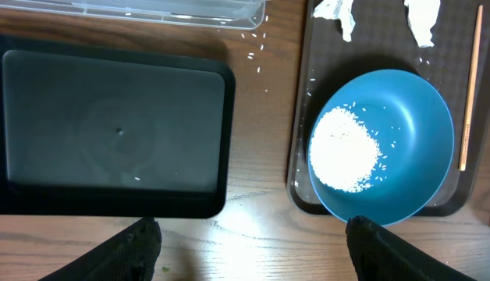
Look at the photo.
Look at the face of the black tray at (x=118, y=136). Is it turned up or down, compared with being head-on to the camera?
down

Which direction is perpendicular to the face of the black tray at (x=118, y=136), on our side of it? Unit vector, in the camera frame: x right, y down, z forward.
[0.14, 0.16, -0.98]

